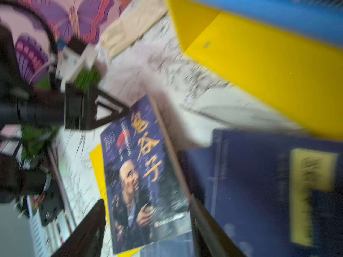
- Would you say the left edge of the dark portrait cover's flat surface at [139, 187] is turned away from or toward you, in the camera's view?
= away from me
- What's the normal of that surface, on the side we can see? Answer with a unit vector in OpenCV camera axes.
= (-0.47, -0.29, -0.83)
